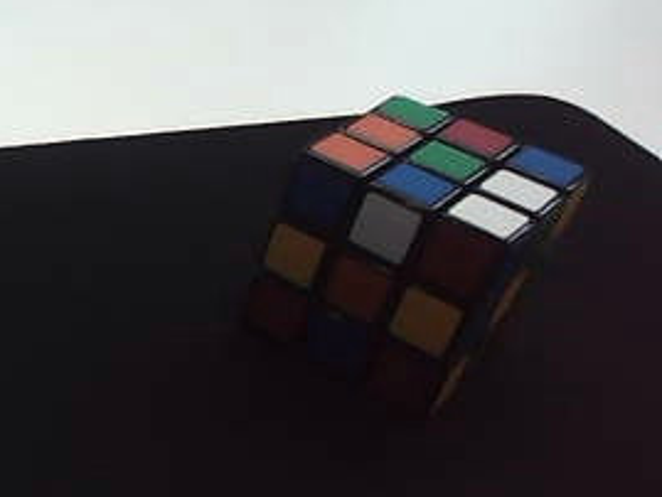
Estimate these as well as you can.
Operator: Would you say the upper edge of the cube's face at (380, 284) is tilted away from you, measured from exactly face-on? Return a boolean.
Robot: false
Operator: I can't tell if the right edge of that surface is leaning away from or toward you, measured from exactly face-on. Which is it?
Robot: toward
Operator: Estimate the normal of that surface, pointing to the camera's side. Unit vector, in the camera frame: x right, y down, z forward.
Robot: (-0.45, 0.35, -0.82)
